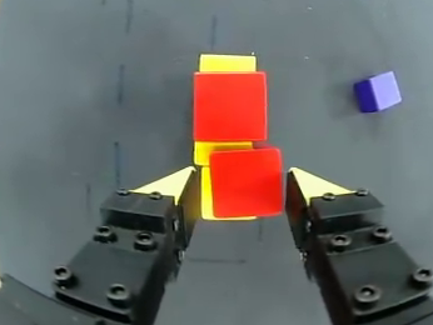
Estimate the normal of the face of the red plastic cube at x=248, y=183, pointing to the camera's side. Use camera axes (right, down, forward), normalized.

x=-0.09, y=0.13, z=-0.99

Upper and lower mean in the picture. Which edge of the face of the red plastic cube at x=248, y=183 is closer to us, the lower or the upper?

Upper

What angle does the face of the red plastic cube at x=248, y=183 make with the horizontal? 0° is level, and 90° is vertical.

4 degrees

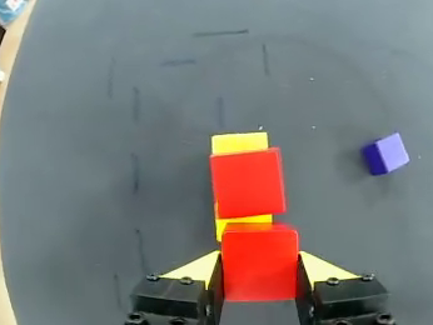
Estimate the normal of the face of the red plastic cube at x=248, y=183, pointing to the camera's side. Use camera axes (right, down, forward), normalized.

x=-0.06, y=-0.11, z=-0.99

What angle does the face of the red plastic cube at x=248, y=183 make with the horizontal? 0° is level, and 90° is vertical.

1 degree

